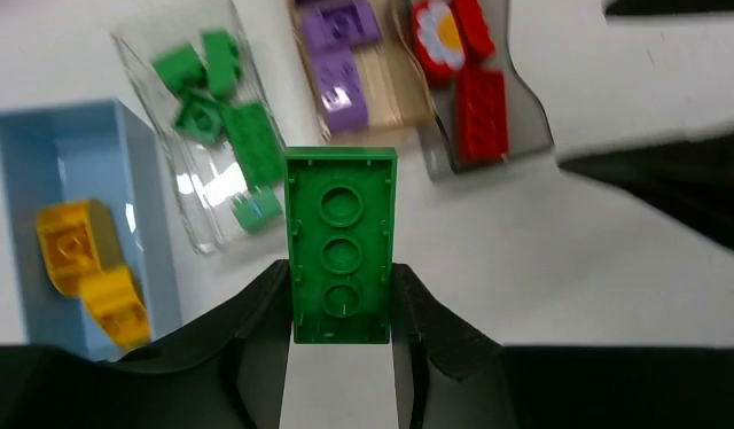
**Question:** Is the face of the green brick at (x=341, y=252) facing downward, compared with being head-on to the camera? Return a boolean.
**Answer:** true

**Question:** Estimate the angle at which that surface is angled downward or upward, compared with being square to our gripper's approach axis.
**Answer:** upward by 33°

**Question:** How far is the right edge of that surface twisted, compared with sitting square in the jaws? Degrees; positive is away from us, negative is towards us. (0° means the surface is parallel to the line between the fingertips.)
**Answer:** 1

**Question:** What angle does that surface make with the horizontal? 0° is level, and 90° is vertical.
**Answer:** 22°

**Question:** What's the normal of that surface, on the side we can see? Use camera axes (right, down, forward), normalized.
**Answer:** x=0.03, y=0.29, z=-0.96

